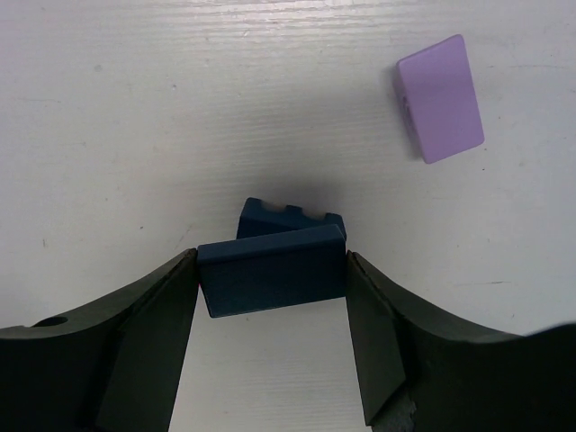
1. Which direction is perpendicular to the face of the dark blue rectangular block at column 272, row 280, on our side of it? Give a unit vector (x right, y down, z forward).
[0.08, 0.40, -0.91]
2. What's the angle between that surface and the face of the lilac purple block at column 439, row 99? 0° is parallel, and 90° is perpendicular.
7 deg
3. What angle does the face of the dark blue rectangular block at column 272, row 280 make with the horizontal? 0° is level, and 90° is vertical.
6 deg
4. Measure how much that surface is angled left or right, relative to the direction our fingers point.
Right by 5 deg
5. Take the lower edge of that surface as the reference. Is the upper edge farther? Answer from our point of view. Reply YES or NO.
NO
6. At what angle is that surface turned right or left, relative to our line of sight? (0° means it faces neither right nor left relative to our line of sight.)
Right by 3 deg
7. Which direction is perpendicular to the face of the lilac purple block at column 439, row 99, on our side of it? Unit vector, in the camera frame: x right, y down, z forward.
[-0.04, 0.41, -0.91]
